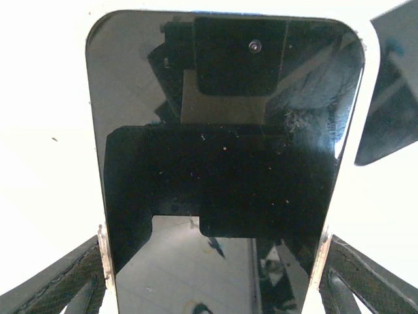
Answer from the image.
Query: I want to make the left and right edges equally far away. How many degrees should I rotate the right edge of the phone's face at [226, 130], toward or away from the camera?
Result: Turn it away from the camera by 1°.
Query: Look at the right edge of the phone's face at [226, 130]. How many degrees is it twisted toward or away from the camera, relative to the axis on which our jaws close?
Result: Toward by 4°.
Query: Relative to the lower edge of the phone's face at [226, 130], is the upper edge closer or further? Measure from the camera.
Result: Closer.
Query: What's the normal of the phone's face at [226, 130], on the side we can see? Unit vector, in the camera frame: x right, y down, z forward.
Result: [-0.08, 0.35, -0.93]
